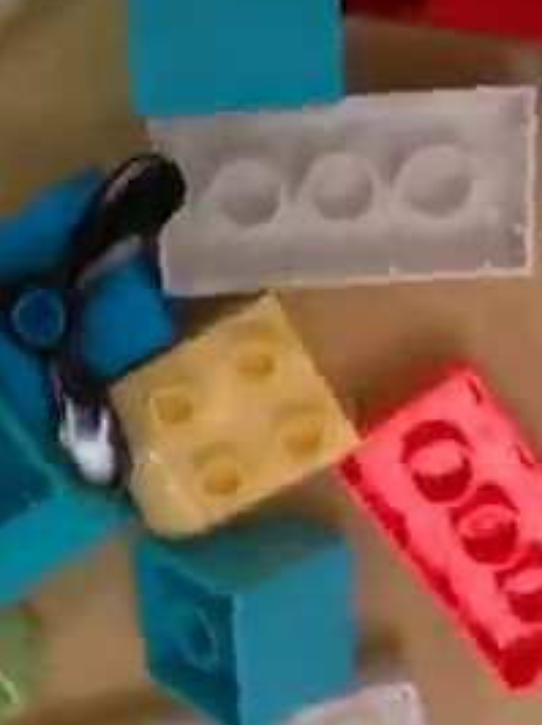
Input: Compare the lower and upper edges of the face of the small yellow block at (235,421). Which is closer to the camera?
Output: Upper.
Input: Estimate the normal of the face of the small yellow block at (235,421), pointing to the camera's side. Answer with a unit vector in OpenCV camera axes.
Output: [0.01, 0.22, -0.98]
